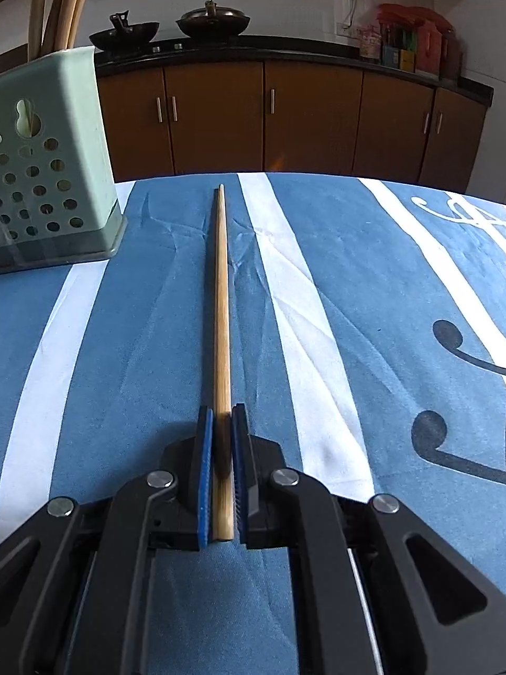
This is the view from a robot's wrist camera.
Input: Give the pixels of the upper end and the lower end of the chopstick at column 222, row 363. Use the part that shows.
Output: column 221, row 185 and column 223, row 540
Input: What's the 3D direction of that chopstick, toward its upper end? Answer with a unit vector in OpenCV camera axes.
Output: (-0.07, -0.77, 0.63)
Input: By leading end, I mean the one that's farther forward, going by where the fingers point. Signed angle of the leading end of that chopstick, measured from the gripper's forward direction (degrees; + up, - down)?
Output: 35
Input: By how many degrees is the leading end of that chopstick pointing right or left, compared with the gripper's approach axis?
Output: left by 1 degree
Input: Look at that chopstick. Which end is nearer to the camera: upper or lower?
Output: the lower end
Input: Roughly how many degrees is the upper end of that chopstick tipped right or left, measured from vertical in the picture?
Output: 0 degrees
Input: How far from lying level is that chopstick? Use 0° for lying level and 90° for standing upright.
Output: 0 degrees
